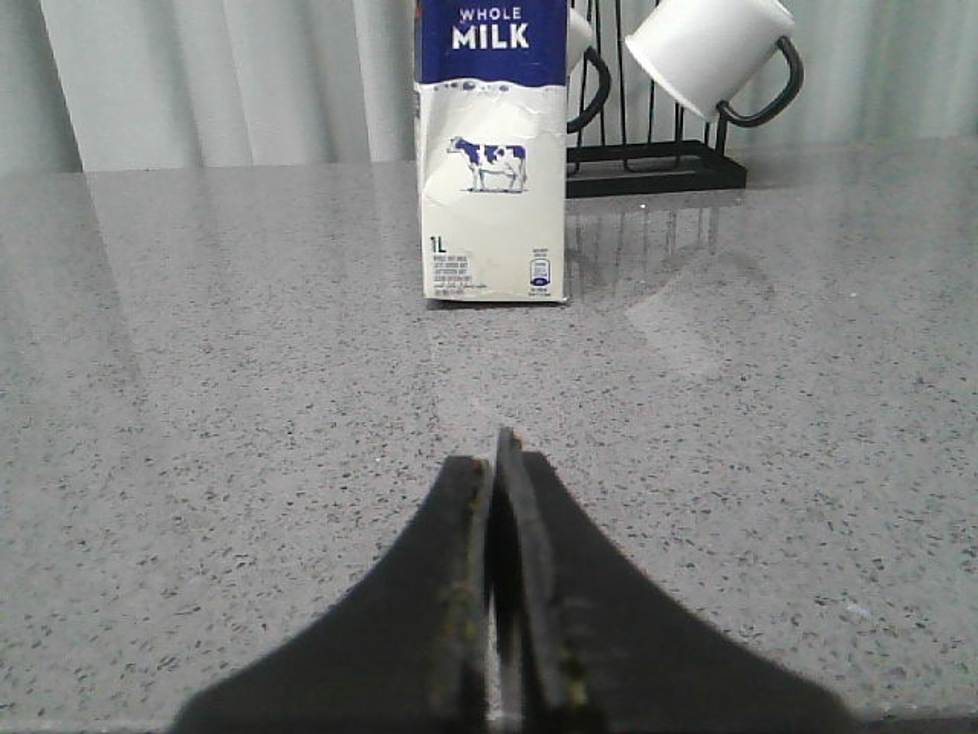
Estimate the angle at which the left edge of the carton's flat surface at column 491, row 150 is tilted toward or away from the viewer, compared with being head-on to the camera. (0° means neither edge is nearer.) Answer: away by 6°
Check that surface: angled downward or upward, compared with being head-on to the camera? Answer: down
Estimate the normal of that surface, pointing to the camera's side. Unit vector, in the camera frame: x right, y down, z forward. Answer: (-0.10, 0.41, -0.90)
